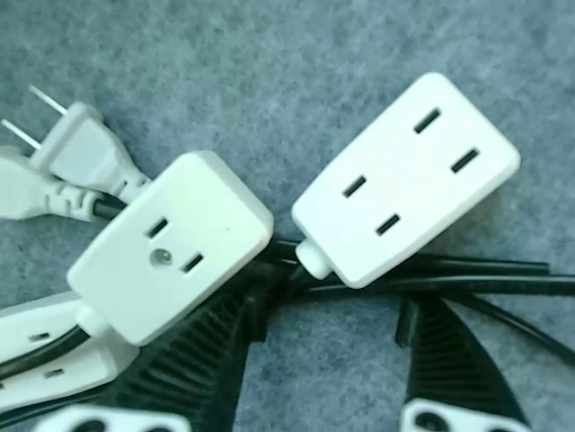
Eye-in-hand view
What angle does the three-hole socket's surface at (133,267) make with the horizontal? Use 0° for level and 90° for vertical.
4 degrees

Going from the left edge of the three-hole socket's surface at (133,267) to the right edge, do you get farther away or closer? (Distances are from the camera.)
closer

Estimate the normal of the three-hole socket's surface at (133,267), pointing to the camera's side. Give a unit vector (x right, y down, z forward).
x=-0.16, y=0.18, z=-0.97

